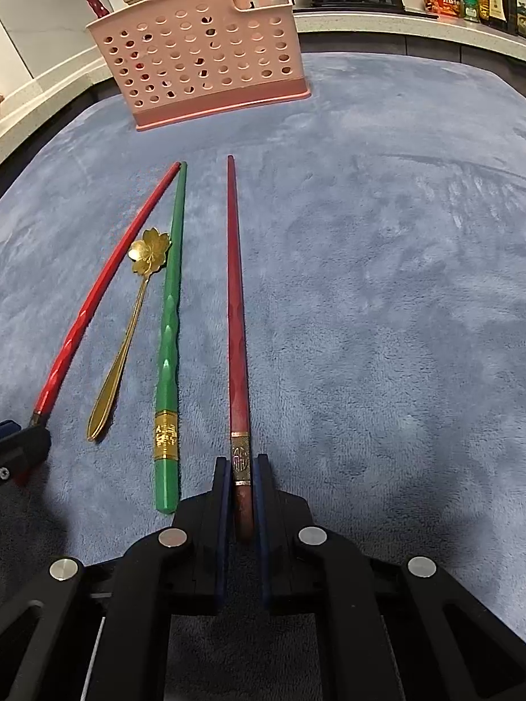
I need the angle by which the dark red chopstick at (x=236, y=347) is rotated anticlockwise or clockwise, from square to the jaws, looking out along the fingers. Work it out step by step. Ends: upper (x=230, y=156); lower (x=244, y=539)
Axis, lower to upper (right, down, forward): [-0.07, -0.85, 0.52]
Fingers: [-0.06, -0.17, 0.98]
Result: 3° anticlockwise
